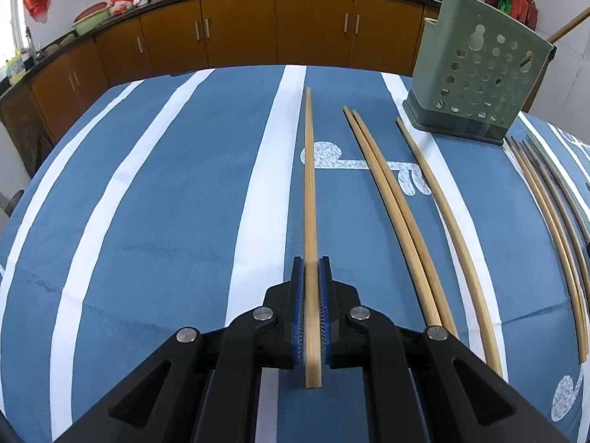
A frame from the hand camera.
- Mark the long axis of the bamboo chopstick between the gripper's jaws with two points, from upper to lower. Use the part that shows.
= (x=308, y=87) and (x=314, y=387)
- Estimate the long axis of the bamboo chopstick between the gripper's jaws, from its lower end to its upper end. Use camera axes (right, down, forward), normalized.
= (0.02, -0.81, 0.58)
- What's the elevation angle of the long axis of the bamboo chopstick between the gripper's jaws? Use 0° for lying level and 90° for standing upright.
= 2 degrees.
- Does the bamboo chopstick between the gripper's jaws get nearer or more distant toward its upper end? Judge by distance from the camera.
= More distant.
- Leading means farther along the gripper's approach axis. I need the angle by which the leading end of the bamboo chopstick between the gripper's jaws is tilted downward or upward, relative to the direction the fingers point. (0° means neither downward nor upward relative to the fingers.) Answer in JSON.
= {"direction": "up", "degrees": 35}
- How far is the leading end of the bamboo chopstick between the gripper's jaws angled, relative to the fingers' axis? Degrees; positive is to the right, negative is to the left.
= -1
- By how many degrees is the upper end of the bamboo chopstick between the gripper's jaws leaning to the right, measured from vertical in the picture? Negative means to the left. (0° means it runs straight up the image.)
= -1
